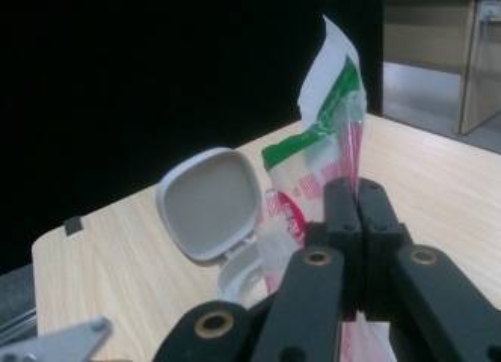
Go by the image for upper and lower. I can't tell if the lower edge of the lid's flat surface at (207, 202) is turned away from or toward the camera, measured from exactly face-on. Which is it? Away.
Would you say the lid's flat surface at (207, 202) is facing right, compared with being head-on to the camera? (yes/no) Yes.
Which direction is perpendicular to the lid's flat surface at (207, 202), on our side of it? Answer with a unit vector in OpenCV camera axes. [0.63, 0.28, -0.73]
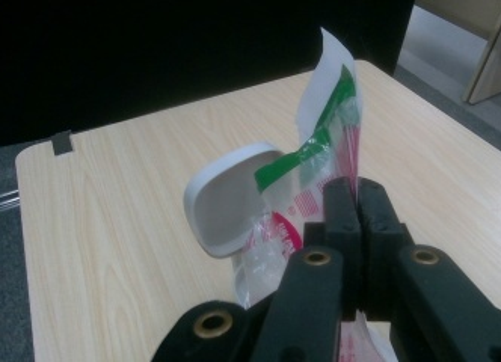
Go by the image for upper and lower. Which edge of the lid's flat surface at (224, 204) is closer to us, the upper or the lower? Upper.
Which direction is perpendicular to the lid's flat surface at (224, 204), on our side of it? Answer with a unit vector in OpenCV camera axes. [0.59, 0.56, -0.58]
